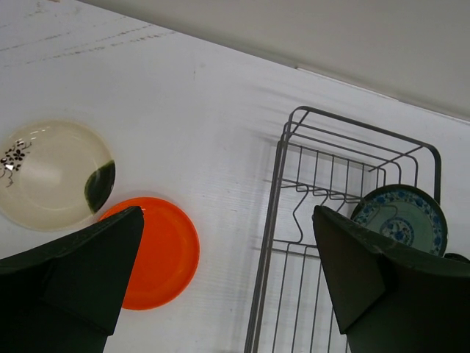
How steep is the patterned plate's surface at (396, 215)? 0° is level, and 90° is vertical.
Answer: 66°
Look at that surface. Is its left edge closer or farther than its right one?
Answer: Farther
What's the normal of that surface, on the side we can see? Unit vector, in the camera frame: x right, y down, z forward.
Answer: x=-0.79, y=-0.14, z=-0.60
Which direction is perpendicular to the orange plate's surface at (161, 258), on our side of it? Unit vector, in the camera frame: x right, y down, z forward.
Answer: x=0.21, y=-0.17, z=-0.96
